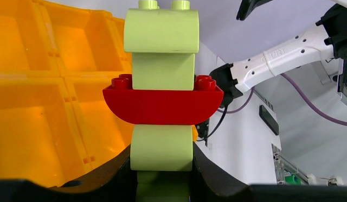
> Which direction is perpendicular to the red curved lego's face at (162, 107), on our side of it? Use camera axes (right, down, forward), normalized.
(-0.03, 0.31, -0.95)
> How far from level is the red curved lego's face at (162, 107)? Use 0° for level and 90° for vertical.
64°.
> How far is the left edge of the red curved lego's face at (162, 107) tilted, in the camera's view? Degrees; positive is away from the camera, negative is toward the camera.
5
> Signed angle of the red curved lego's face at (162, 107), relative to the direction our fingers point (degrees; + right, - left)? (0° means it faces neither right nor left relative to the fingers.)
-1
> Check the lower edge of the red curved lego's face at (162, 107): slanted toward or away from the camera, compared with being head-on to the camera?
Away.
